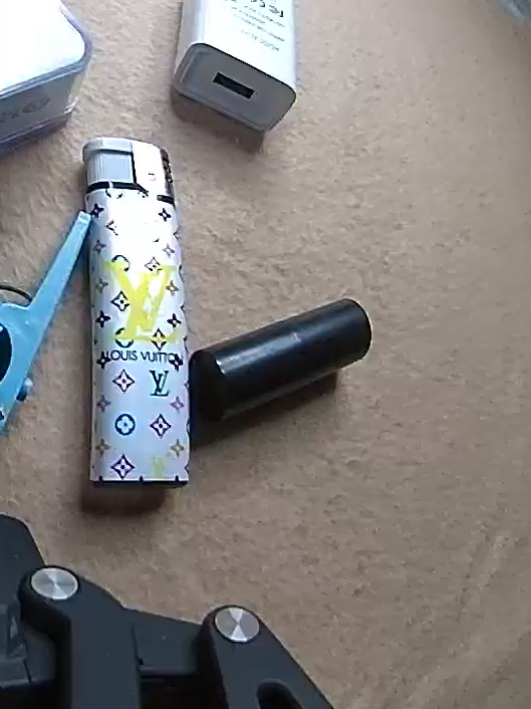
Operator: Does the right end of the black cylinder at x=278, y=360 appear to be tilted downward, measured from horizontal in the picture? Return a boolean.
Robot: False
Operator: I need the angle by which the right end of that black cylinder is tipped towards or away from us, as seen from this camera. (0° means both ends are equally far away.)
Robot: Away from us by 37°.
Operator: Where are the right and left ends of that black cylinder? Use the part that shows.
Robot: x=369, y=319 and x=184, y=398
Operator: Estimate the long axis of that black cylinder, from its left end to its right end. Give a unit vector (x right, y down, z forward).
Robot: (0.77, -0.28, 0.57)
